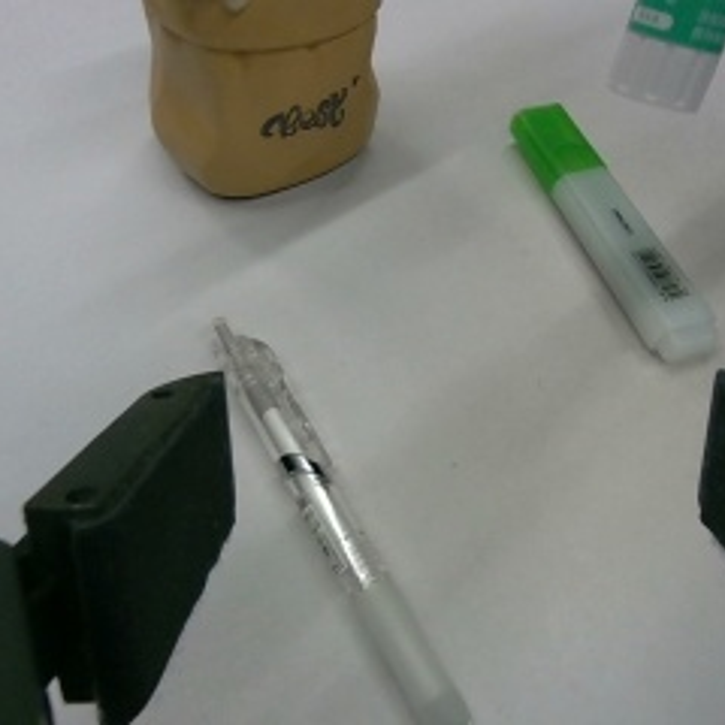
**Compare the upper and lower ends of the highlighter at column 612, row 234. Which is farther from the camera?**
The upper end

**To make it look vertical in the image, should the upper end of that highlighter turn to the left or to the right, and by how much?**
Turn it to the right by 35°

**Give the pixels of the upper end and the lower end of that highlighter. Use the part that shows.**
column 524, row 108 and column 700, row 360

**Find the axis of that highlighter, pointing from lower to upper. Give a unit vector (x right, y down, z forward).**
x=-0.33, y=-0.81, z=0.48

